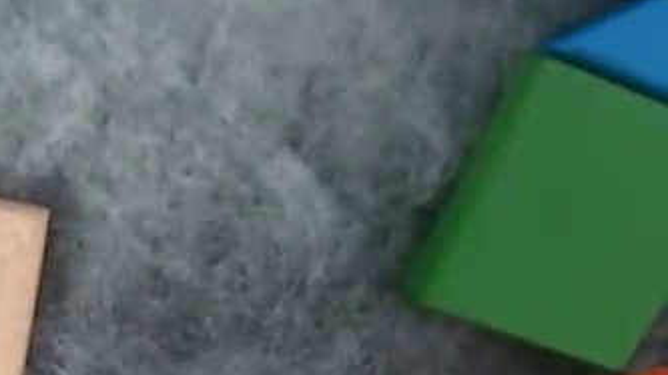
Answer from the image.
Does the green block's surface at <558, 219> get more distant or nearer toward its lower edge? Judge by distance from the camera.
More distant
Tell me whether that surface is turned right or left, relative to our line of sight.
Right
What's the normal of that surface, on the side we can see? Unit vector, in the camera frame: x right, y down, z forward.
x=0.30, y=0.12, z=-0.95
